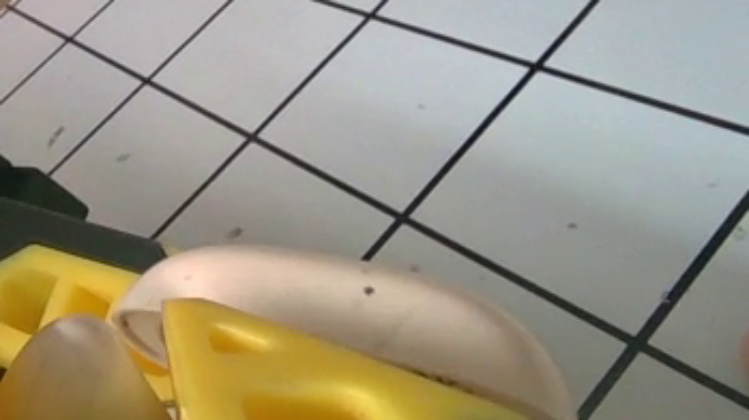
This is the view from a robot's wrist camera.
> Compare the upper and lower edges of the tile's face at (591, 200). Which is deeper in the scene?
the upper edge
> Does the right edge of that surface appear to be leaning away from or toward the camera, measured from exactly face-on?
toward the camera
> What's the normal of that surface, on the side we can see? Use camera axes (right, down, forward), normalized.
[-0.27, -0.58, -0.77]
